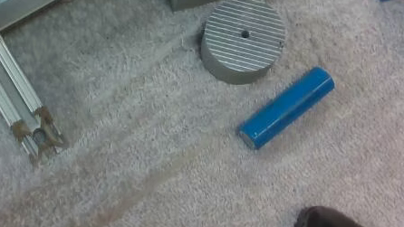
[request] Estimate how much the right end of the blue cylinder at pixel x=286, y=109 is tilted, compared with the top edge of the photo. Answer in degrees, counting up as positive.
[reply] 38
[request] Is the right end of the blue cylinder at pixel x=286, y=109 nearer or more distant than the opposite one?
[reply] more distant
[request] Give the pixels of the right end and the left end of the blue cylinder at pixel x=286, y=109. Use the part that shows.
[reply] x=330, y=75 and x=244, y=142
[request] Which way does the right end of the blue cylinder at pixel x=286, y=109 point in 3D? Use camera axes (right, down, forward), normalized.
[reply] (0.77, -0.60, 0.22)
